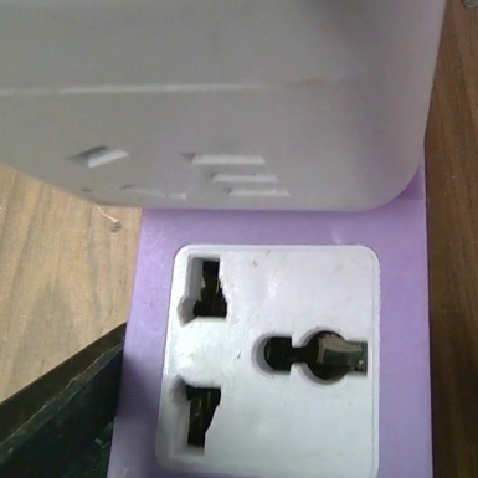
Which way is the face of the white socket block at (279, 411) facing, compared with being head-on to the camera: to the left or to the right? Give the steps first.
Normal (right, down, forward): x=-0.34, y=-0.18, z=-0.92
Result: Left
